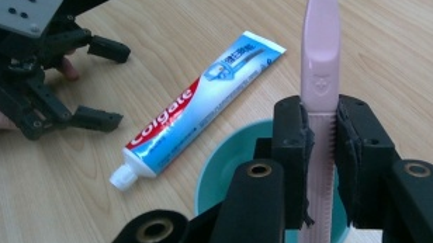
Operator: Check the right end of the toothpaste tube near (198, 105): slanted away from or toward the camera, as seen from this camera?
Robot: Away
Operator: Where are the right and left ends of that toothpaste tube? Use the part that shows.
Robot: (272, 35) and (115, 186)
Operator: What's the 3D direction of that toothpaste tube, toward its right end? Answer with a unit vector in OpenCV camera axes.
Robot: [0.65, -0.69, 0.30]
